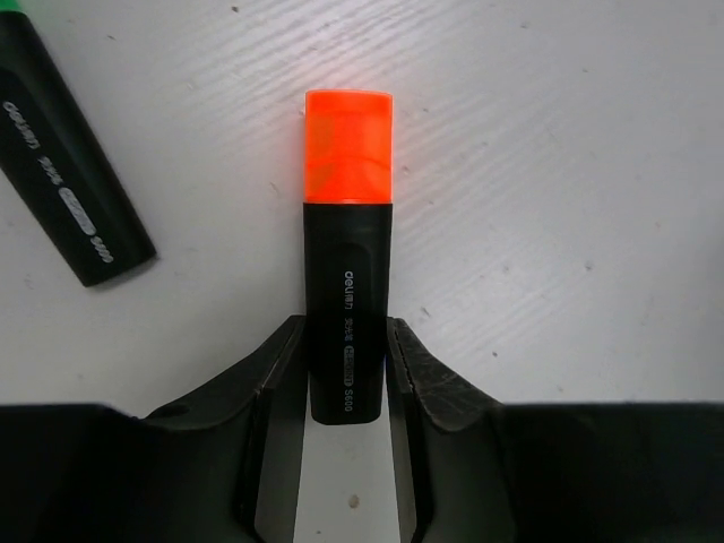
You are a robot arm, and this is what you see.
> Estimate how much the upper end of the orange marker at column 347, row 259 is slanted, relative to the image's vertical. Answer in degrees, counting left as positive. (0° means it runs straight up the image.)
1
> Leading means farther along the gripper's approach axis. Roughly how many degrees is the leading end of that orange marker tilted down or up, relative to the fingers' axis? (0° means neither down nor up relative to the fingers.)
50 deg up.
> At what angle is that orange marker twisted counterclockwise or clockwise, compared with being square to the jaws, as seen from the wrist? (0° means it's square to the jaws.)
0 deg.
